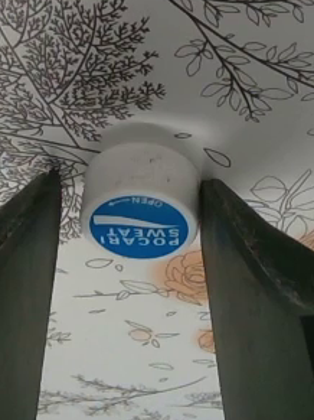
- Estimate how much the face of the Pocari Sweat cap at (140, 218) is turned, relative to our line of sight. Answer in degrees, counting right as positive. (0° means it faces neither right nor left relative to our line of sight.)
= -2
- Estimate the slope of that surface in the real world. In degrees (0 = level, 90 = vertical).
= 6°
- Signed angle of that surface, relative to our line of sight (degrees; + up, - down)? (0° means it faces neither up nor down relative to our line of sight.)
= -46
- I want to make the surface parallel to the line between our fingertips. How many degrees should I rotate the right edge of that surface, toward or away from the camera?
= turn it 1° away from the camera
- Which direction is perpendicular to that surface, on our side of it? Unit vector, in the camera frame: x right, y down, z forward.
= (0.00, 0.70, -0.71)
